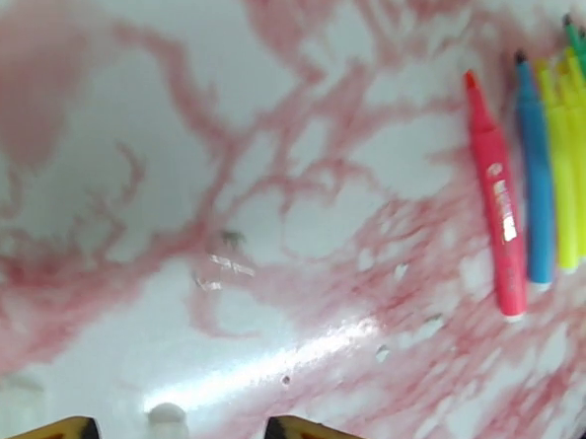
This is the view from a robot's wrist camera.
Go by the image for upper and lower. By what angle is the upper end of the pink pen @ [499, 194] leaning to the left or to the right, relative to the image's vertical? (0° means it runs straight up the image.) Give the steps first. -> Ends: upper [466, 72]; lower [512, 319]
Result: Left by 10°.
